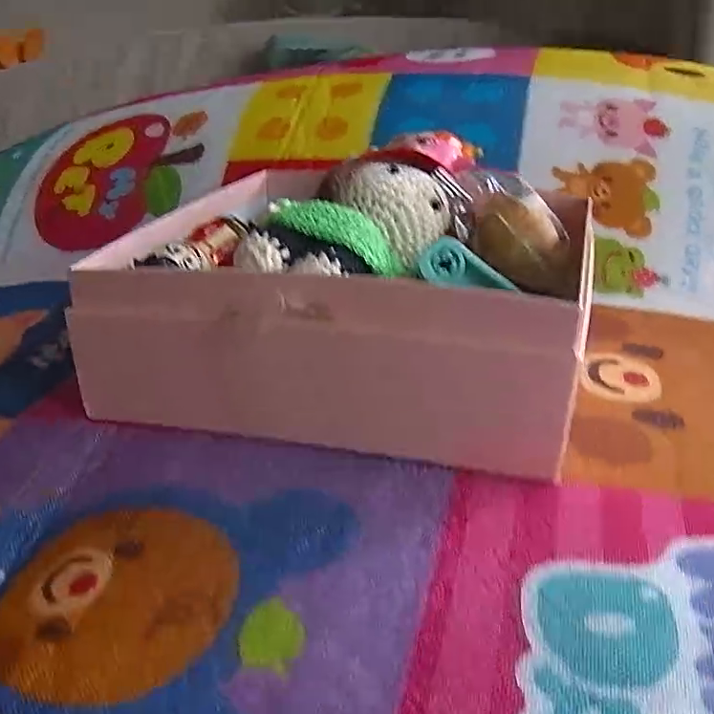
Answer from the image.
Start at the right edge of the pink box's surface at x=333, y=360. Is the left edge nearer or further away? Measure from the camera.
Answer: Further away
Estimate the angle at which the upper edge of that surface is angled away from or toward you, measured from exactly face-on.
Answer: Toward by 24°
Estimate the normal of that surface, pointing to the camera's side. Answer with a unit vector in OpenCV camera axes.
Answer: [-0.30, 0.37, -0.88]
